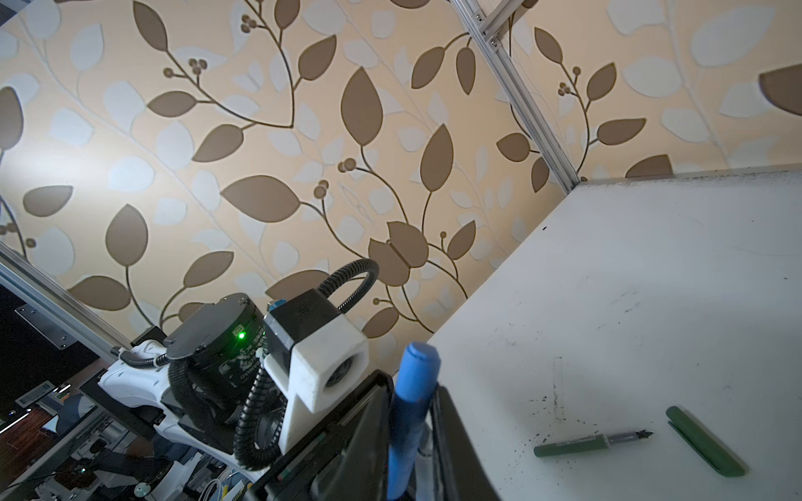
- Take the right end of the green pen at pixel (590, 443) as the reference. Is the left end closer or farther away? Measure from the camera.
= Farther away
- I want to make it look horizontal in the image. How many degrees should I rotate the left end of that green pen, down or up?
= Turn it up by 9°
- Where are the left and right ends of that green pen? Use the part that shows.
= (534, 452) and (653, 432)
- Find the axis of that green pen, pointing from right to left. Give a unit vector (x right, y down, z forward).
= [-0.71, 0.47, 0.52]
